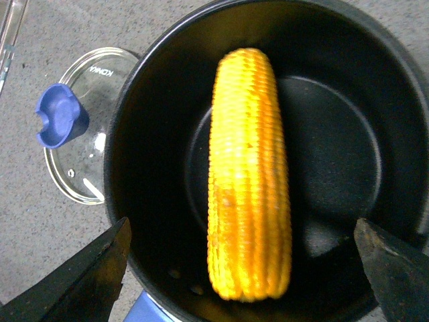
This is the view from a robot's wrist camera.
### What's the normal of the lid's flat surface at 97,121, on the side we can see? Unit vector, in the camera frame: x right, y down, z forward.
x=-0.44, y=-0.11, z=-0.89

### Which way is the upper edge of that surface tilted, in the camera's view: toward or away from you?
away

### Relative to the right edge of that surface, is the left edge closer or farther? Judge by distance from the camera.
farther

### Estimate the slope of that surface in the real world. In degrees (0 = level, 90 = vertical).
1°

